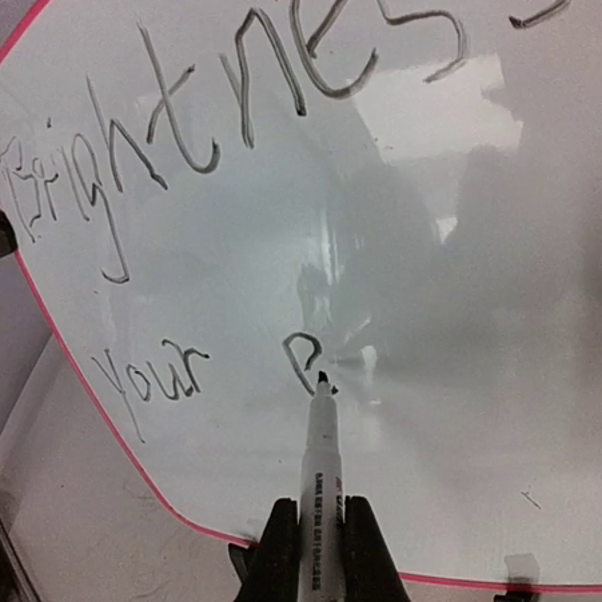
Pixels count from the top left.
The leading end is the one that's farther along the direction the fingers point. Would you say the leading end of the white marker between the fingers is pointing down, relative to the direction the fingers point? Yes
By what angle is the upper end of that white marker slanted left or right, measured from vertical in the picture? Right by 1 degree
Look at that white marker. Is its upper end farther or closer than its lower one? Farther
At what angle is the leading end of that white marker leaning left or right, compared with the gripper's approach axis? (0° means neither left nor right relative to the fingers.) Right by 1 degree
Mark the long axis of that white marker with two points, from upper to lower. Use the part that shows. [324, 373] and [320, 601]
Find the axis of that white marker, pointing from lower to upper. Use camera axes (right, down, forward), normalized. [0.06, -0.29, 0.96]
